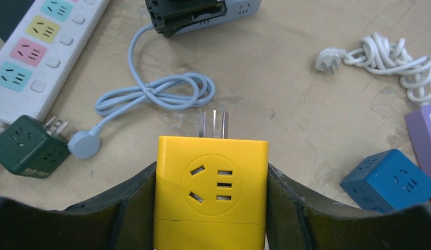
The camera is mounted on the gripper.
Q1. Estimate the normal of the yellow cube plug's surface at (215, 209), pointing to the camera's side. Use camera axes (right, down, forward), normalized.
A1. [0.02, -0.13, -0.99]

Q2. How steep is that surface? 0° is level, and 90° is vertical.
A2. 12 degrees

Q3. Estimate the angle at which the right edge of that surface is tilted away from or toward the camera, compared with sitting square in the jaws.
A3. 1 degree away from the camera

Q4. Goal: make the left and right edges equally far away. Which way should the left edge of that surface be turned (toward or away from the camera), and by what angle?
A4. turn it 1 degree away from the camera

